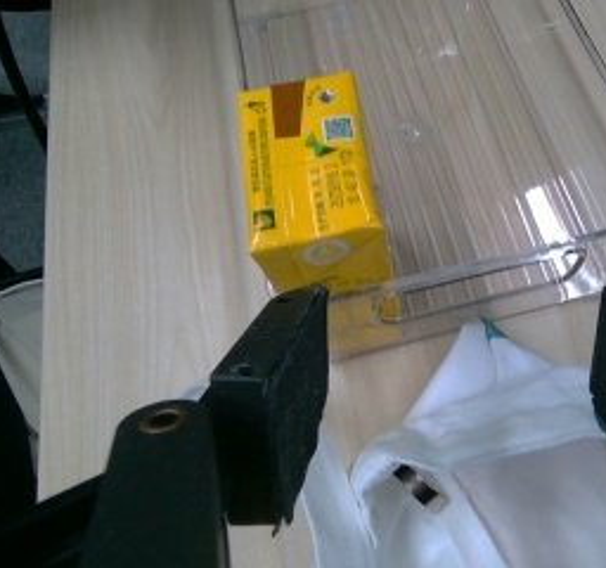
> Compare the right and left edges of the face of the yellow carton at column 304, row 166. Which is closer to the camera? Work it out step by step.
Normal (right, down, forward): (-0.25, -0.40, -0.88)
Result: the right edge
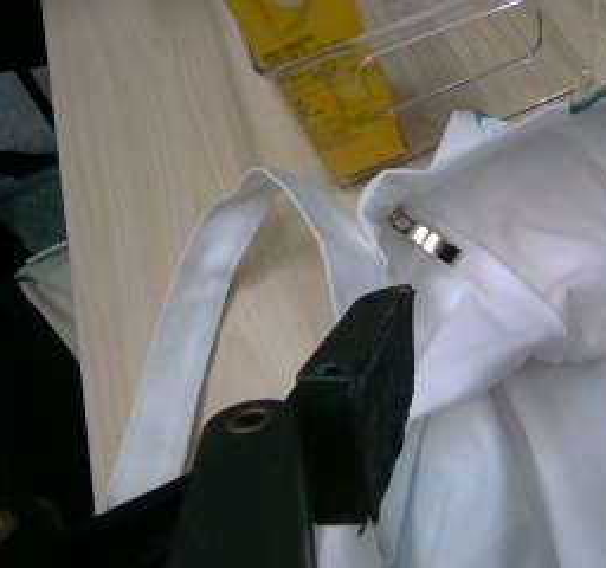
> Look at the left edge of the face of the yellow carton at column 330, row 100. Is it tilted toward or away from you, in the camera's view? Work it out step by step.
Normal (right, down, forward): (0.23, 0.80, -0.55)
Result: toward me
